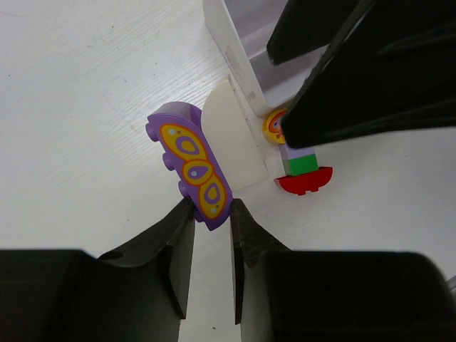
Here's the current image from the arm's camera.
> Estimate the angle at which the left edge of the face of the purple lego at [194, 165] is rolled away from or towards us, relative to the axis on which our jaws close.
away from us by 1°
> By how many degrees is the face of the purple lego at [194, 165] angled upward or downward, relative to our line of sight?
downward by 22°
